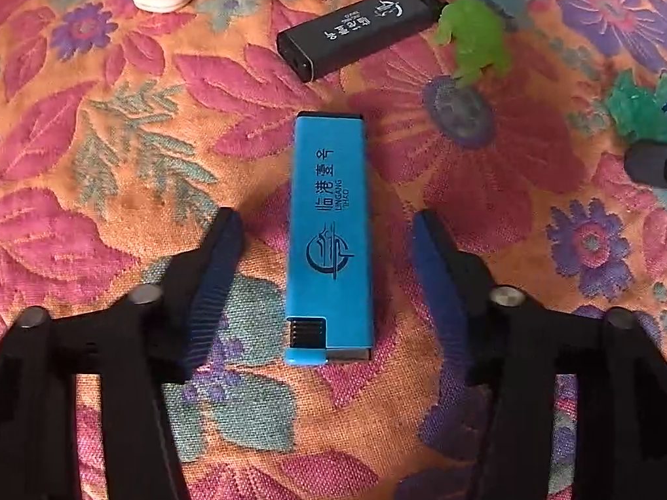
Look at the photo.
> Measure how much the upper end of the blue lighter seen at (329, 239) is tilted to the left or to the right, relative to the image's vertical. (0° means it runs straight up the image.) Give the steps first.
Ends: upper (330, 112); lower (328, 366)
Result: 0°.
